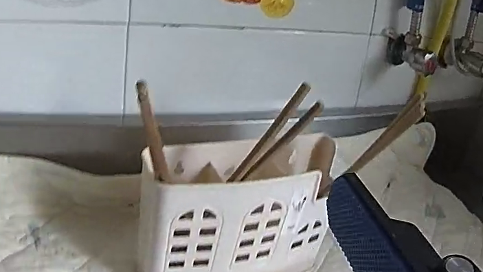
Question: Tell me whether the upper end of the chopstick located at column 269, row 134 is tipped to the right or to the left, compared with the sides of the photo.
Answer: right

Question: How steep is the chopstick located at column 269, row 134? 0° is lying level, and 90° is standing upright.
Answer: 64°

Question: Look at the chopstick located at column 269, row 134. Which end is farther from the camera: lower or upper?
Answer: lower

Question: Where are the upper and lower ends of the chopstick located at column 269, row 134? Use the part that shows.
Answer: column 307, row 84 and column 230, row 182

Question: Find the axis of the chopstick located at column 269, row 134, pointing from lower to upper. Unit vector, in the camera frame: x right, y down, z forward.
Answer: x=0.56, y=-0.73, z=-0.38

